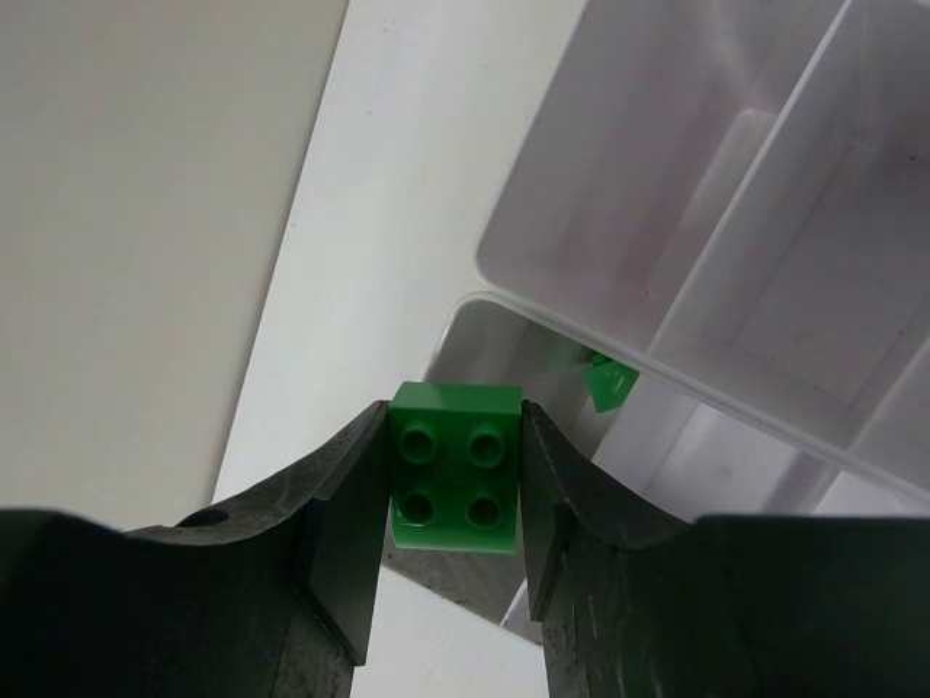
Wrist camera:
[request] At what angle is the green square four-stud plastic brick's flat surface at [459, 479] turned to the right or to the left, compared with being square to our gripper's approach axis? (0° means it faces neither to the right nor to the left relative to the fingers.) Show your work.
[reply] Normal (right, down, forward): [-0.08, 0.18, -0.98]
Fingers: [0.02, -0.77, 0.64]
Result: 4° left
